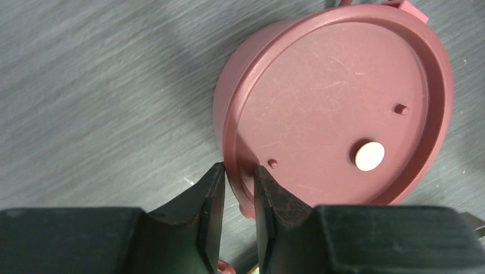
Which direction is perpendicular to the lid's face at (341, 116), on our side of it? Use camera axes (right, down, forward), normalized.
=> (0.20, 0.38, -0.90)
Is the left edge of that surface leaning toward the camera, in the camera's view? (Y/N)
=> Y
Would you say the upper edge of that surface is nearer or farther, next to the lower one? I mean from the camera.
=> Nearer
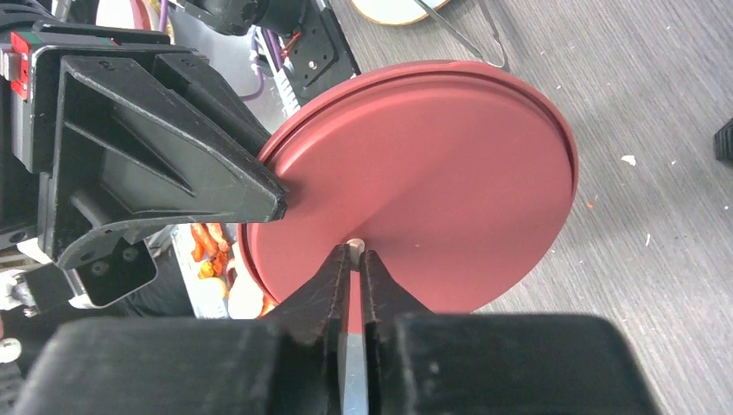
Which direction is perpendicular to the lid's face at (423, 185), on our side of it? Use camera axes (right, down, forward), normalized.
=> (0.13, 0.58, -0.80)
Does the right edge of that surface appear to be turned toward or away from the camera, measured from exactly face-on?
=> Away
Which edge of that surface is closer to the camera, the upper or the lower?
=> Upper
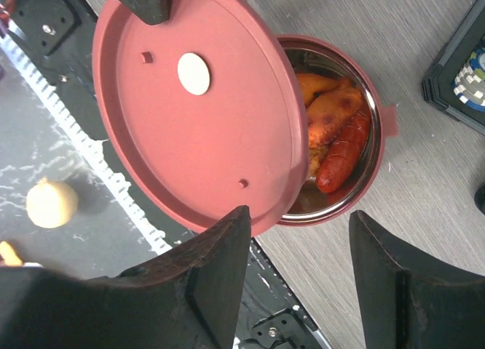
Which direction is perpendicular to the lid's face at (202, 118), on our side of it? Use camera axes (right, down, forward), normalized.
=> (-0.59, 0.40, -0.70)
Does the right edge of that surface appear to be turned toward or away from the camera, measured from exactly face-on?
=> Toward
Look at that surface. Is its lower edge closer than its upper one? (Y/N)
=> N
